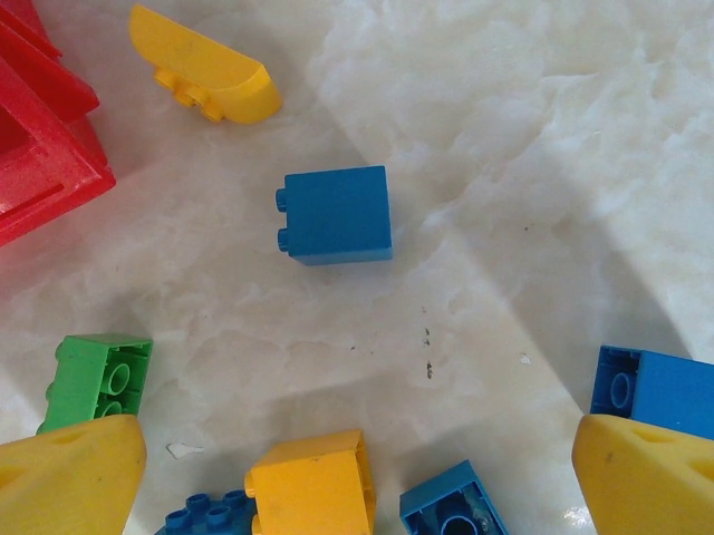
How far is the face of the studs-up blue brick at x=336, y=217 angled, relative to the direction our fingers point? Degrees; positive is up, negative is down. 31
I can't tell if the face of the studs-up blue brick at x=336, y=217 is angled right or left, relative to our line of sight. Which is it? Left.
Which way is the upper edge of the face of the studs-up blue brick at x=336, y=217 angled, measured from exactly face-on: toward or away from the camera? Away from the camera.
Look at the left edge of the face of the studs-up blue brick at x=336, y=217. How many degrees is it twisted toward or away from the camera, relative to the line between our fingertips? 6° away from the camera.
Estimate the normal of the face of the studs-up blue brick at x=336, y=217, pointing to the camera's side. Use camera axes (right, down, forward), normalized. (-0.10, -0.10, -0.99)
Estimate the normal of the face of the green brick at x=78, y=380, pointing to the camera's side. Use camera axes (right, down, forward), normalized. (-0.07, -0.12, -0.99)
